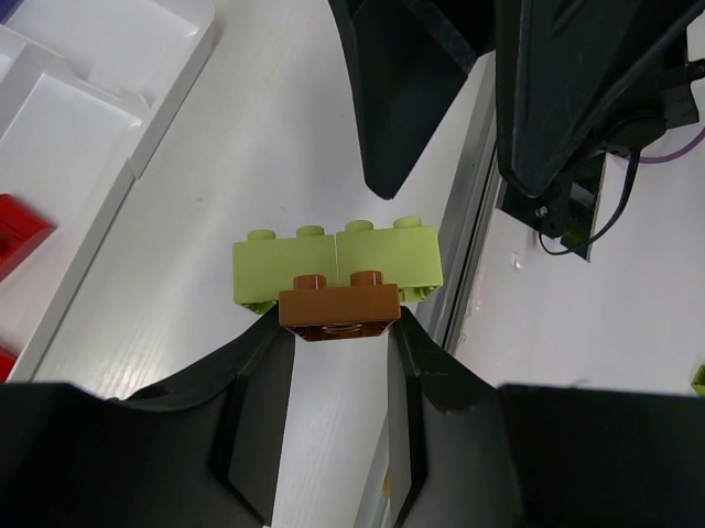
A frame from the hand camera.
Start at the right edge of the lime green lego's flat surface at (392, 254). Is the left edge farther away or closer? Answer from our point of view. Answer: closer
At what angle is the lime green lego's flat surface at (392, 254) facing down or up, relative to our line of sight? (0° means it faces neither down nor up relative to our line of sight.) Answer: up by 17 degrees
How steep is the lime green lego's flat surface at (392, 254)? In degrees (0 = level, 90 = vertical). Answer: 18 degrees
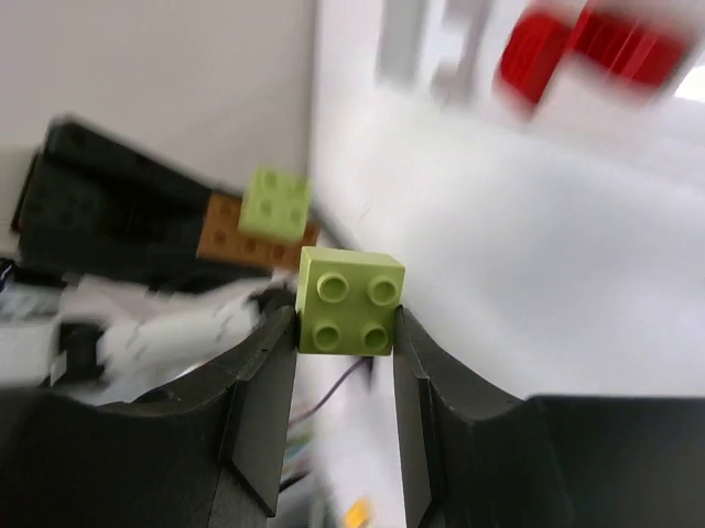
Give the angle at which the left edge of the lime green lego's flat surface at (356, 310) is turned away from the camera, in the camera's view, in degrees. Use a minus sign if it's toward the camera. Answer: -7
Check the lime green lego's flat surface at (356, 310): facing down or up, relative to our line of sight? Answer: down
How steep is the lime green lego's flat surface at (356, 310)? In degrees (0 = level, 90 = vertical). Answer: 74 degrees
